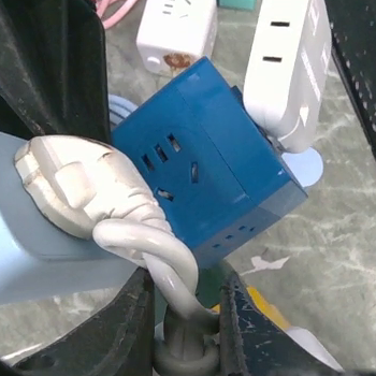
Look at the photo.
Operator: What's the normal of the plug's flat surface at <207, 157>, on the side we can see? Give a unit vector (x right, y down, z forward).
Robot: (-0.31, -0.07, -0.95)
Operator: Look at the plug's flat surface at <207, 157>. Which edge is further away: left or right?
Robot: left
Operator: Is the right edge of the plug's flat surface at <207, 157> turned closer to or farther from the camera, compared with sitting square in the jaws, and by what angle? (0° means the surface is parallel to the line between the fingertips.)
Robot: closer by 15°
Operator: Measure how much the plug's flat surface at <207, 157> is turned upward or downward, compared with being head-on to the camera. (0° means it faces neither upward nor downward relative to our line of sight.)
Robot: up by 8°
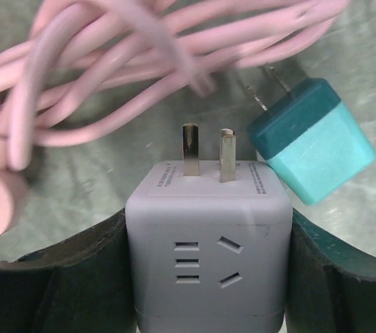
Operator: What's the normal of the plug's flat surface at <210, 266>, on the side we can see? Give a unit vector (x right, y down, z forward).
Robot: (-0.12, 0.23, -0.97)
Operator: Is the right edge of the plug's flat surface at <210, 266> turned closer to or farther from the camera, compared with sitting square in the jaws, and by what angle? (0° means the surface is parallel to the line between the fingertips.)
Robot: farther by 1°
